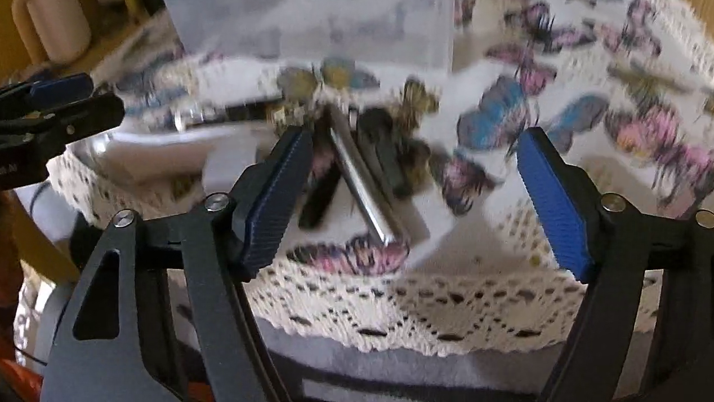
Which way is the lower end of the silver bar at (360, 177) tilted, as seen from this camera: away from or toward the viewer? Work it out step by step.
Ends: lower (395, 248); upper (328, 105)
Axis, upper to lower (right, down, forward): (0.35, 0.81, -0.48)
Result: toward
